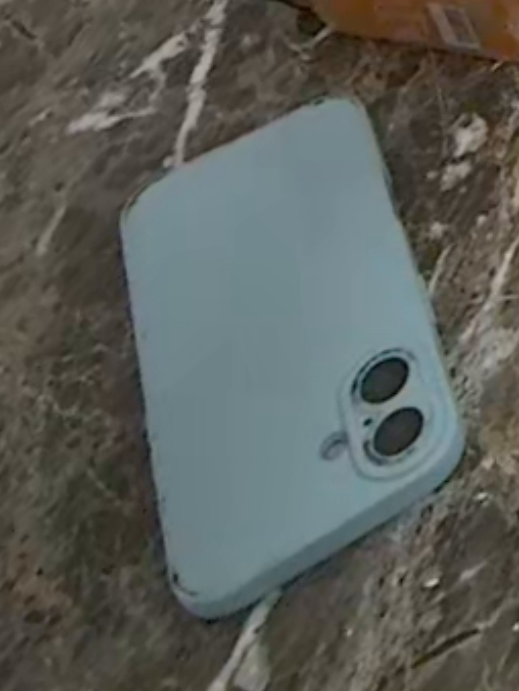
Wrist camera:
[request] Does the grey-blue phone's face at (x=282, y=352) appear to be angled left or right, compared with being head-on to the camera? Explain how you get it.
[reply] Normal (right, down, forward): x=-0.39, y=-0.52, z=-0.76
Result: Left
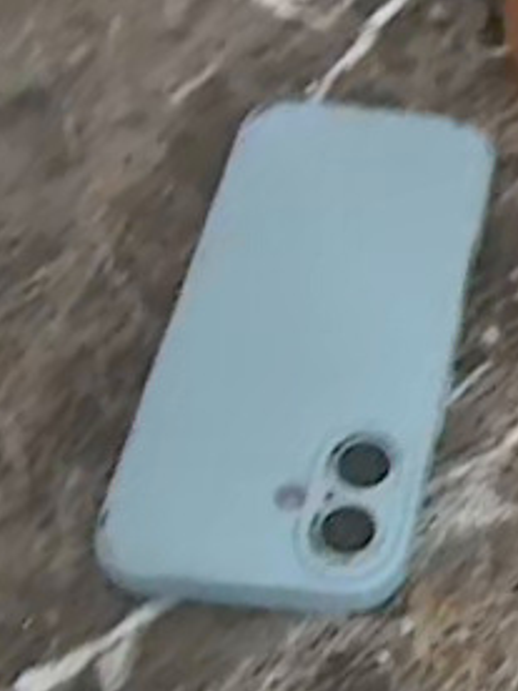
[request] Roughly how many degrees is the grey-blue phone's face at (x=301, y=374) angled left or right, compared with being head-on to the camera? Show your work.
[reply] Normal (right, down, forward): x=-0.11, y=-0.59, z=-0.80
Result: Left by 7 degrees
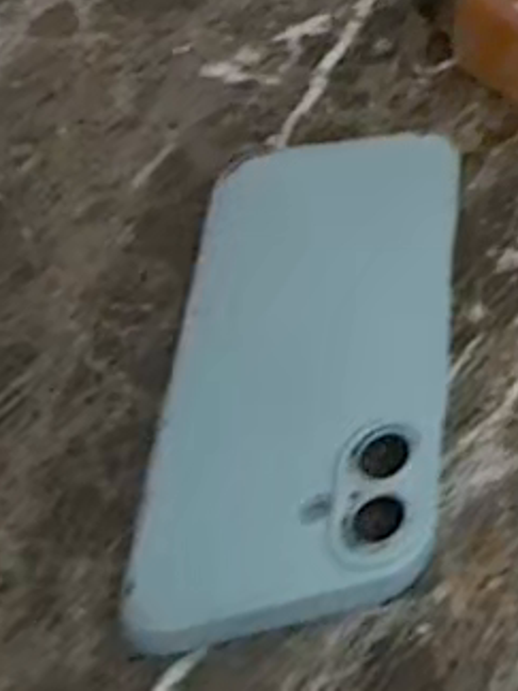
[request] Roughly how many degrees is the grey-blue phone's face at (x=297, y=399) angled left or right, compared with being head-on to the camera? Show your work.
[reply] Normal (right, down, forward): x=-0.08, y=-0.63, z=-0.77
Result: Left by 5 degrees
